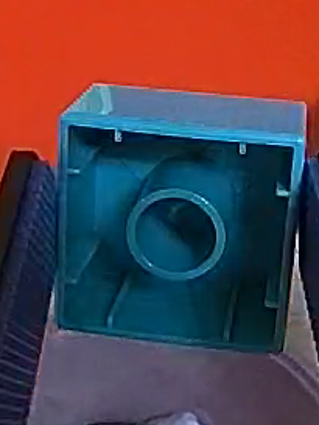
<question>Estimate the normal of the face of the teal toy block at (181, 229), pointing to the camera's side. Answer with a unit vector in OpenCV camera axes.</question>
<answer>(-0.14, 0.35, -0.93)</answer>
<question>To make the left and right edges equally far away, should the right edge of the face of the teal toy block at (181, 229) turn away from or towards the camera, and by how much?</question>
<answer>turn it away from the camera by 7 deg</answer>
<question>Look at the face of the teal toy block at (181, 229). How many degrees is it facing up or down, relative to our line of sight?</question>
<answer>down by 21 deg</answer>
